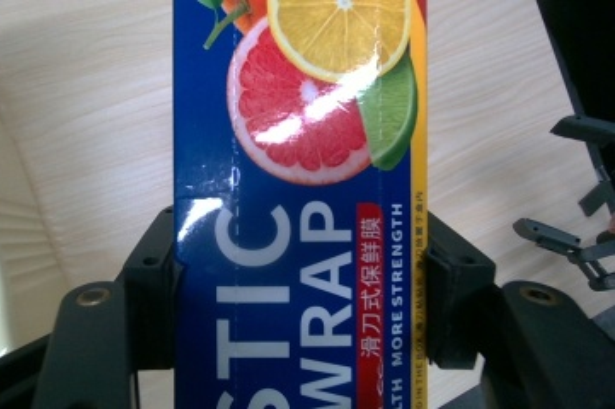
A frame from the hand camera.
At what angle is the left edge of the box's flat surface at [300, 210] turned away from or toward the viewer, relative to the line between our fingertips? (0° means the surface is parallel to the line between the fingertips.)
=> 0 degrees
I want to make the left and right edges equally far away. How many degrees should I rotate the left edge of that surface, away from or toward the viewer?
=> turn it 8 degrees away from the viewer
